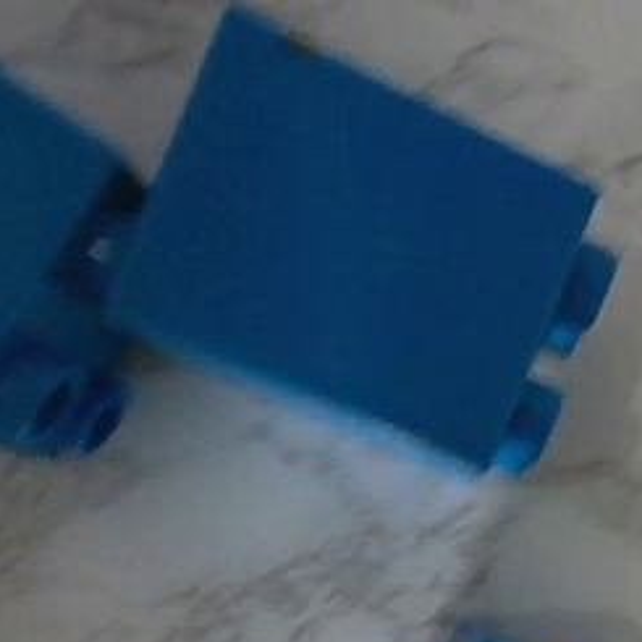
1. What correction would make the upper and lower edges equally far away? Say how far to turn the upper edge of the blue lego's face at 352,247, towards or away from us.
Turn it 16° towards us
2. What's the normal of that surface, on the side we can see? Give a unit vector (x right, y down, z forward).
x=-0.09, y=-0.20, z=-0.98
